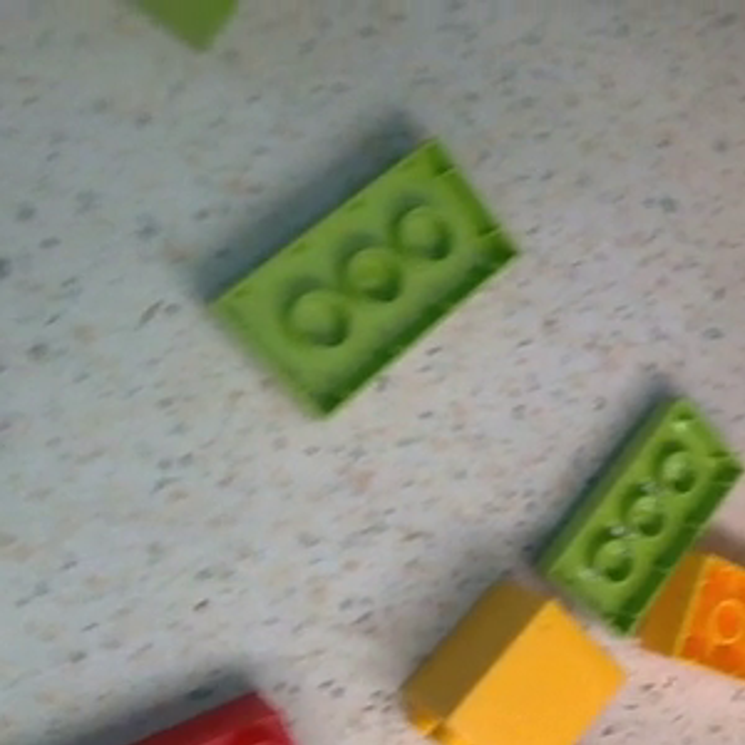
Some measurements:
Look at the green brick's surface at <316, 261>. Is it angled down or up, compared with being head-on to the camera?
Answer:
up
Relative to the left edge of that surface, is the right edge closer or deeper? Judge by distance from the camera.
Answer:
deeper
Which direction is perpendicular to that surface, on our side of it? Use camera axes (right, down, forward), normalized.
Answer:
(0.27, -0.07, -0.96)
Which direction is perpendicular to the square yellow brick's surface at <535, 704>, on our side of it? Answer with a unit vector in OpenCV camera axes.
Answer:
(0.27, -0.05, -0.96)
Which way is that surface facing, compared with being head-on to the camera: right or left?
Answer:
right
